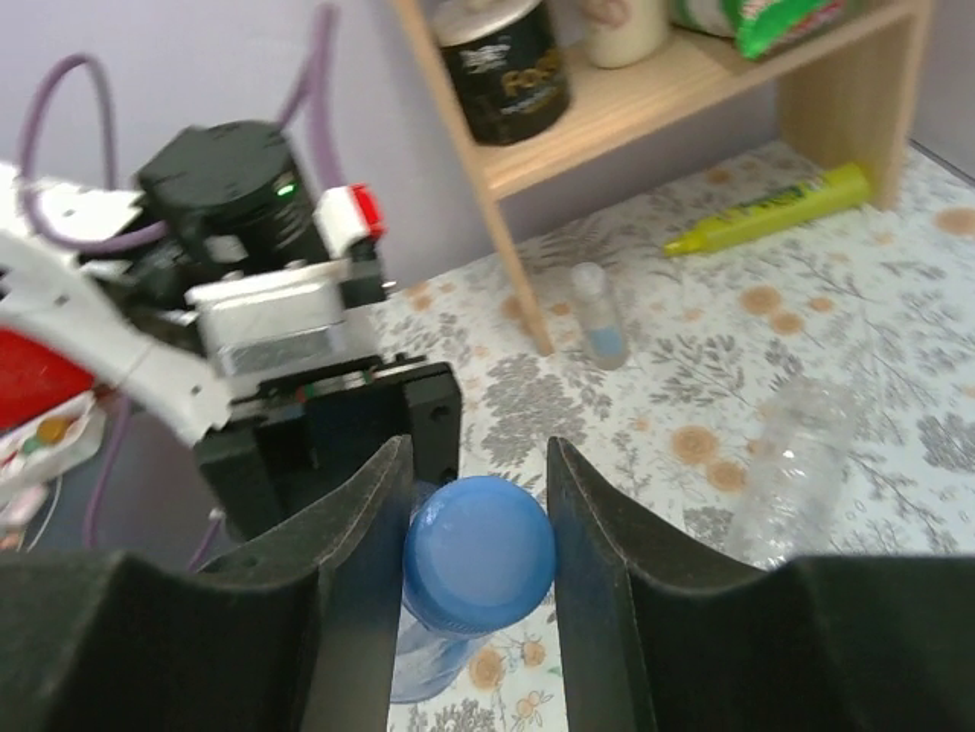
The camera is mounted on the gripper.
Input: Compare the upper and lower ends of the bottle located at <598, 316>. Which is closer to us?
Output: The upper end
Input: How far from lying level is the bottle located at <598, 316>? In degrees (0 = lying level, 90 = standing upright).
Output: 82°
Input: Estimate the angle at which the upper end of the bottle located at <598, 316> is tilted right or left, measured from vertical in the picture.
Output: 15° left
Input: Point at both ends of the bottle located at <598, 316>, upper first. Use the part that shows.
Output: <584, 263> and <613, 369>
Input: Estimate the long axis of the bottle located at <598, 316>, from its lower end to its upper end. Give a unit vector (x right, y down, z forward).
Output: x=-0.33, y=-0.73, z=-0.60
